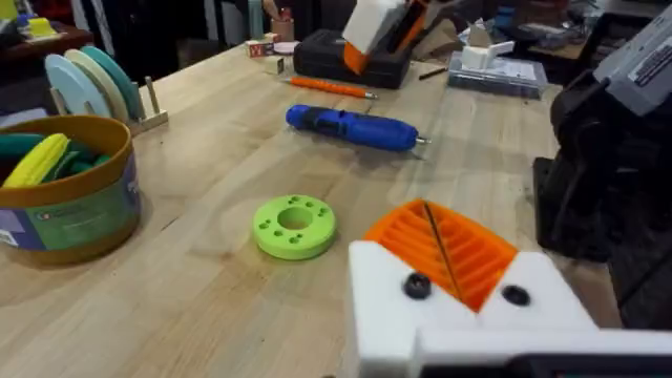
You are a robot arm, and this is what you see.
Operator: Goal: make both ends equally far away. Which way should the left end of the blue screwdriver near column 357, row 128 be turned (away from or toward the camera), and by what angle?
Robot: Turn it 19 degrees toward the camera.
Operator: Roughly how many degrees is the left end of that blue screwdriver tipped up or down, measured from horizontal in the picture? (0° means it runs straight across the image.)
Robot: 12 degrees up.
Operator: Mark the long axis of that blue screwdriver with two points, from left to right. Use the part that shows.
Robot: column 286, row 113 and column 429, row 142
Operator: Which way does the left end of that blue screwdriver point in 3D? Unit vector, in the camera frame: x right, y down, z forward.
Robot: x=-0.91, y=-0.24, z=0.33
